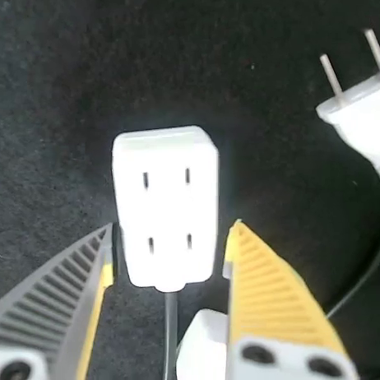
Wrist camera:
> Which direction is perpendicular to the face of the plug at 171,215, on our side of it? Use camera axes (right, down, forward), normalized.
(0.15, 0.44, -0.89)
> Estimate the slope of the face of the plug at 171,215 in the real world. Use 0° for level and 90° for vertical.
2 degrees.
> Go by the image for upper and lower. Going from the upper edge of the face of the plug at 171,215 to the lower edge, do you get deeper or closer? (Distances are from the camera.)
Deeper.
